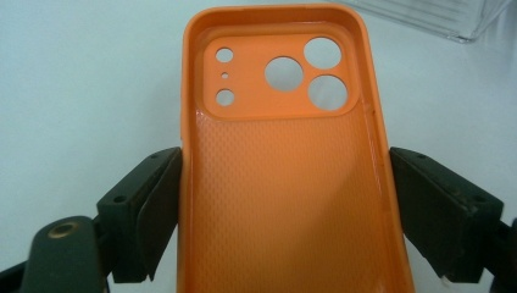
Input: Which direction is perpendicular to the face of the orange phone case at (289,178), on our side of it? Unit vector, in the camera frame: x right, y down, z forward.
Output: (0.00, -0.26, -0.97)
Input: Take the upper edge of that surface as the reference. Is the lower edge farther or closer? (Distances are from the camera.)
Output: closer
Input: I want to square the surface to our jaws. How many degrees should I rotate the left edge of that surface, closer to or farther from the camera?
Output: 0 deg
